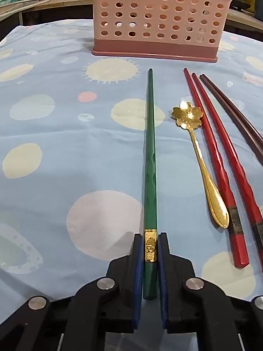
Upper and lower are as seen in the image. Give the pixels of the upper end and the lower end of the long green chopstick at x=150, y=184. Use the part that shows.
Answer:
x=150, y=68 and x=150, y=299
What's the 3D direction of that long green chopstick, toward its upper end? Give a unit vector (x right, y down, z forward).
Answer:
x=0.05, y=-0.79, z=0.61
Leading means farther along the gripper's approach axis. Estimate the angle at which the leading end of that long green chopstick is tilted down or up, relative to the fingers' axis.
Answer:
38 degrees up
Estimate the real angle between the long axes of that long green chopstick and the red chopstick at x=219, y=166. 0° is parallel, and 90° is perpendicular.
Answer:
3 degrees
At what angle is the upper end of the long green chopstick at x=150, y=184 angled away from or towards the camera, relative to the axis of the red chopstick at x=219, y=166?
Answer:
0 degrees
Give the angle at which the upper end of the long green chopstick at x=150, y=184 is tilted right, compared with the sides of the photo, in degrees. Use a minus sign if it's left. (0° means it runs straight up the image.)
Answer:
0
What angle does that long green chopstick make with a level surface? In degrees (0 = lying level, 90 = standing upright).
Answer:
1 degree
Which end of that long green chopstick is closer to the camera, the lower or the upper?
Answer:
The lower end
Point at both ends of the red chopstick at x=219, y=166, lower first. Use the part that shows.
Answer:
x=243, y=267 and x=184, y=68
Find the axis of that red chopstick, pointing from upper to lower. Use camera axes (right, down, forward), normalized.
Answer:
x=0.00, y=0.79, z=-0.61
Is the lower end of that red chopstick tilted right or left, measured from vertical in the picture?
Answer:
Right
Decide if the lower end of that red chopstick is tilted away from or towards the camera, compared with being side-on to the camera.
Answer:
Towards the camera
